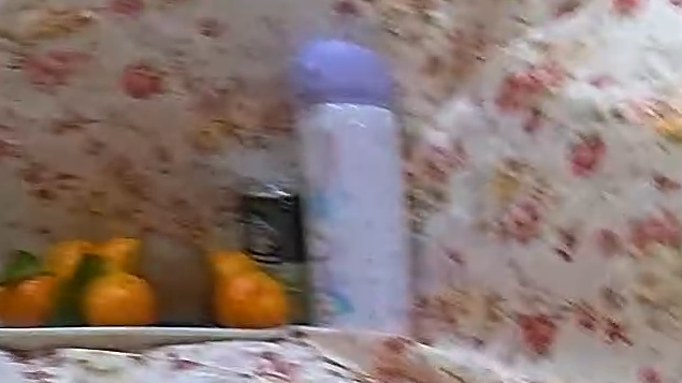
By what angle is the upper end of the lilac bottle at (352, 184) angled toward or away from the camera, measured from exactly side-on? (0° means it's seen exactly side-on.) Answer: 3° away from the camera
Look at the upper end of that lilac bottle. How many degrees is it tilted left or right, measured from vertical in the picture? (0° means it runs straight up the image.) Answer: 5° left
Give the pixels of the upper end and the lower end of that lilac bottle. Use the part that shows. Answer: (334, 40) and (360, 330)
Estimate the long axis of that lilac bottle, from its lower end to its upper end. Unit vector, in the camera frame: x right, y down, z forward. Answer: (-0.03, -1.00, 0.04)
